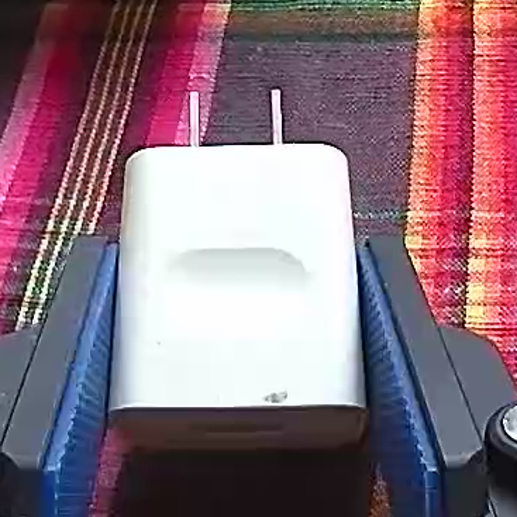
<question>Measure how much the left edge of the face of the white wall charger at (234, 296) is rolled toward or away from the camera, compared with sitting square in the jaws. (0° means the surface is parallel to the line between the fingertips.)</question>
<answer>away from the camera by 3 degrees</answer>
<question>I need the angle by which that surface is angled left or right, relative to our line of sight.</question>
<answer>left by 3 degrees</answer>
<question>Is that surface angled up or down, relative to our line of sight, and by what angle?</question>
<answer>up by 22 degrees</answer>
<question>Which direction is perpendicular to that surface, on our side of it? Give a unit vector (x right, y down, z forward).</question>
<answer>x=-0.02, y=-0.41, z=-0.91</answer>
